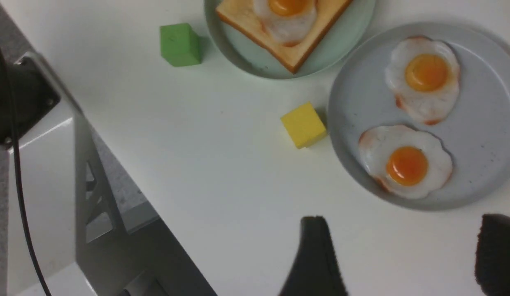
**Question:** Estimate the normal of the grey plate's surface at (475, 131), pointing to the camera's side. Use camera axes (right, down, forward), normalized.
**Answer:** x=-0.13, y=-0.13, z=-0.98

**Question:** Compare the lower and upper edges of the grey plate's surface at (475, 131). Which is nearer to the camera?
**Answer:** Lower.

